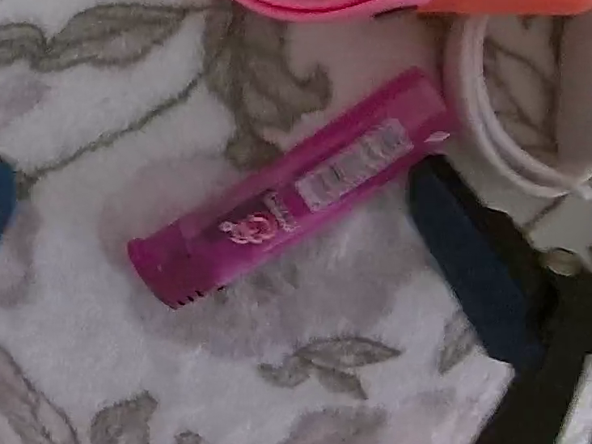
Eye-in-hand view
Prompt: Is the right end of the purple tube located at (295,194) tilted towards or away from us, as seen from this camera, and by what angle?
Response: 5° towards.

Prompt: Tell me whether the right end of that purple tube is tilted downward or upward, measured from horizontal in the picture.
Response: Up.

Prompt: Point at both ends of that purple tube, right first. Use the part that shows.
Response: (438,89) and (144,285)

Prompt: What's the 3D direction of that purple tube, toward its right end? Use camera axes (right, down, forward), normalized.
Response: [0.83, -0.55, -0.11]

